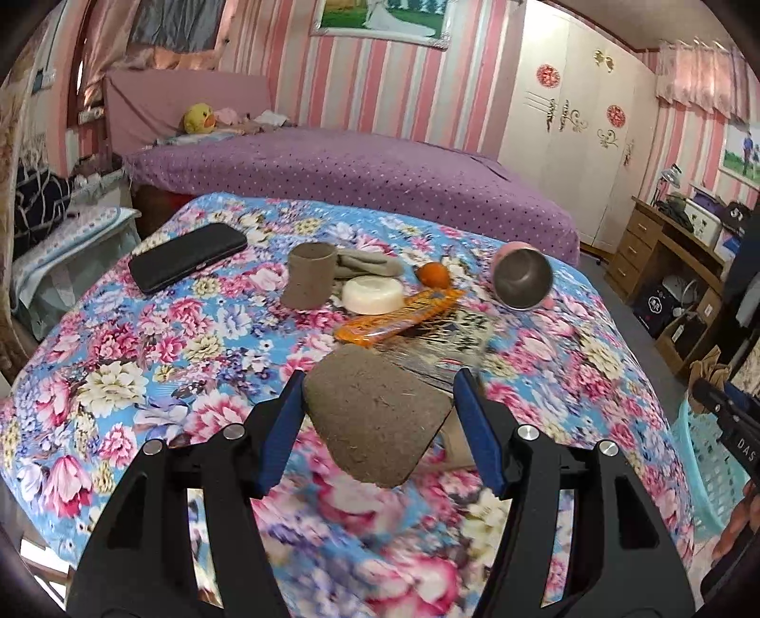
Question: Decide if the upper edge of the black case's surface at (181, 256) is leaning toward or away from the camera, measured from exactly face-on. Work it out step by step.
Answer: Normal (right, down, forward): (0.22, -0.73, -0.65)
Result: Away from the camera.

